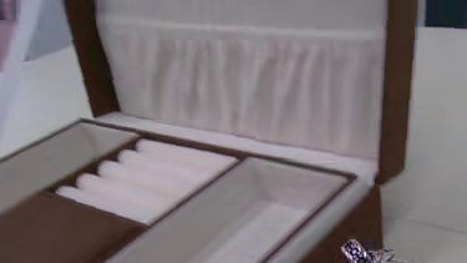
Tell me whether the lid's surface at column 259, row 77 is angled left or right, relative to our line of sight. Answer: Left.
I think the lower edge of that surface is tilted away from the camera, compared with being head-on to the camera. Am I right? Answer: Yes.
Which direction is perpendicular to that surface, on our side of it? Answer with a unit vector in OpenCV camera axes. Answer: (-0.68, 0.20, -0.70)
